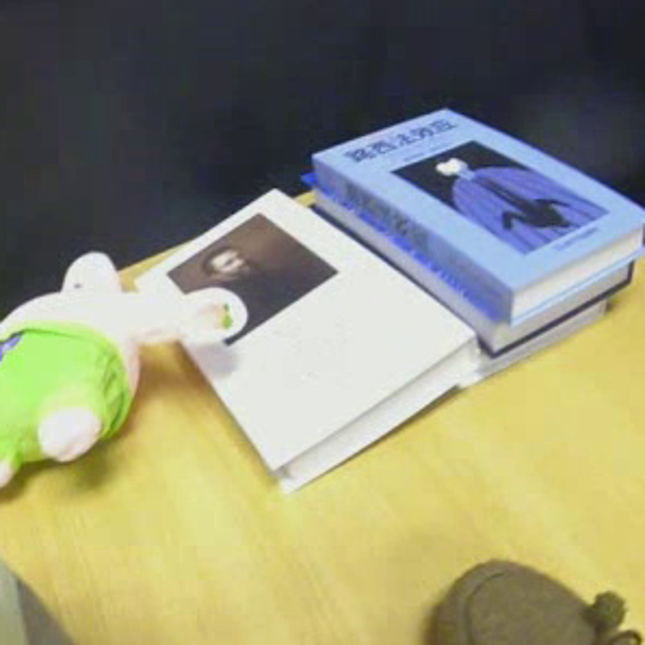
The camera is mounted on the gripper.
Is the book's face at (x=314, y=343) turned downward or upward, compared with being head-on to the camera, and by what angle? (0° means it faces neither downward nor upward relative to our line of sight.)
42 deg up.
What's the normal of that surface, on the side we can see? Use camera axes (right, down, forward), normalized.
(-0.28, -0.67, -0.69)
